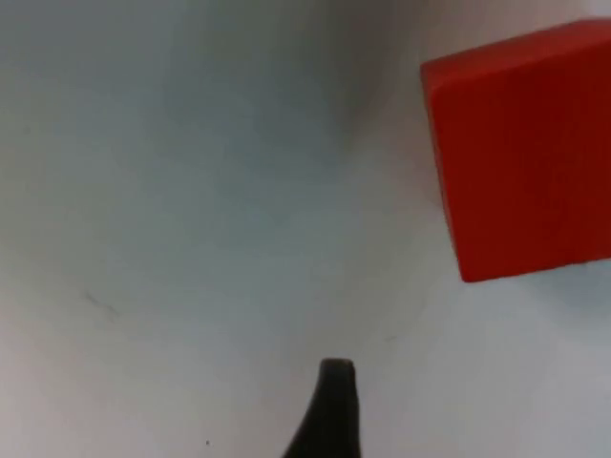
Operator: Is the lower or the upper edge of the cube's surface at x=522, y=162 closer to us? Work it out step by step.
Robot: Normal (right, down, forward): [-0.15, 0.39, -0.91]
Result: upper
